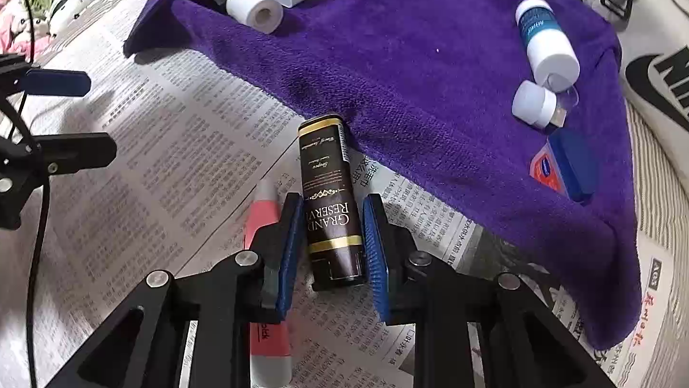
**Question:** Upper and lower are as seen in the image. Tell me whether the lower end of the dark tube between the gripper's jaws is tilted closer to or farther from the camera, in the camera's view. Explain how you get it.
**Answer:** Ends: lower x=341, y=288; upper x=319, y=116
Axis, upper to lower (right, down, forward): x=0.14, y=0.93, z=-0.35
Result: closer

